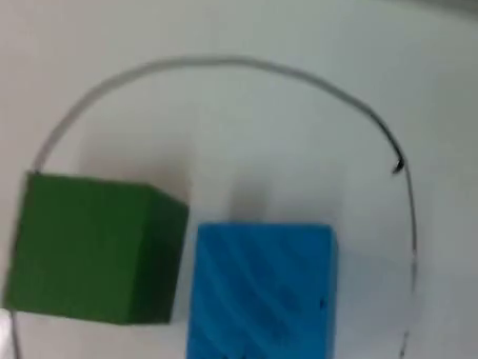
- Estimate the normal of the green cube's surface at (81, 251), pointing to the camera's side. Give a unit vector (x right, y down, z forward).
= [-0.20, -0.15, -0.97]
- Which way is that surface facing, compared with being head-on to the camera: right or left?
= left
